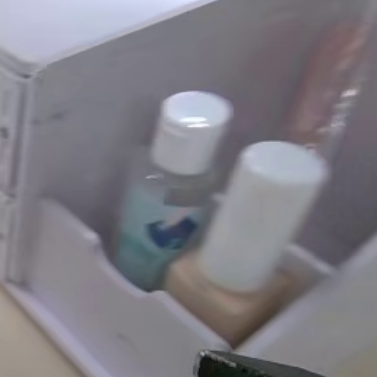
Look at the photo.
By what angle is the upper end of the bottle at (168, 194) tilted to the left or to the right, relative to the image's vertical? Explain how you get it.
Ends: upper (204, 92); lower (136, 287)
Result: right by 19°
